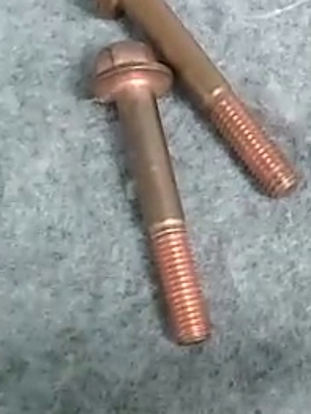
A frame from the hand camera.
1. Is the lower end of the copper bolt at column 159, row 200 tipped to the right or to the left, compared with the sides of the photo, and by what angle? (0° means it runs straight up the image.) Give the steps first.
Ends: lower column 193, row 344; upper column 120, row 42
Result: 14° right.
